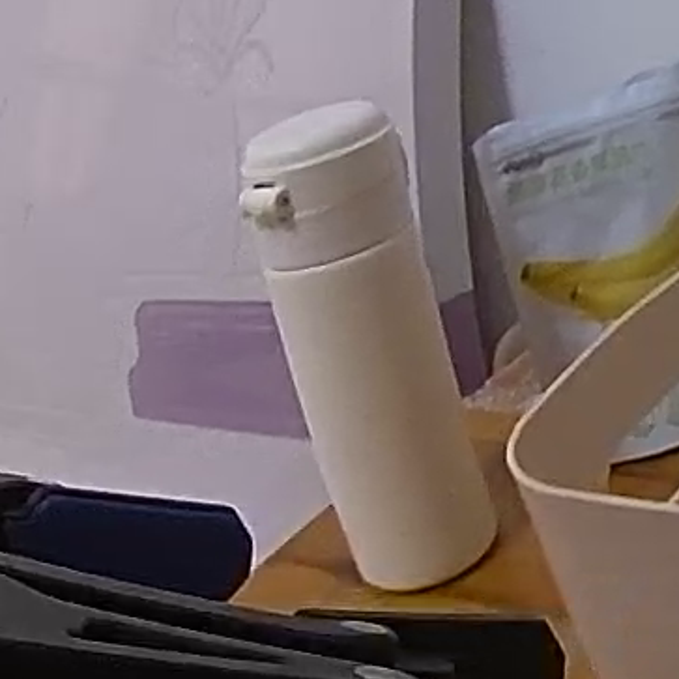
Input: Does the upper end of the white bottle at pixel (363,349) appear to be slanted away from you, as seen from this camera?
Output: No.
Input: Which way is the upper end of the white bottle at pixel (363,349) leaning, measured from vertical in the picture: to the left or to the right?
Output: Left.
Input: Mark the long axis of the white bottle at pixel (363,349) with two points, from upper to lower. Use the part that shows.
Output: (305,112) and (440,581)
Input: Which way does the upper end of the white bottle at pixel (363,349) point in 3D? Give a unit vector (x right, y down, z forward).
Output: [-0.30, -0.90, -0.33]
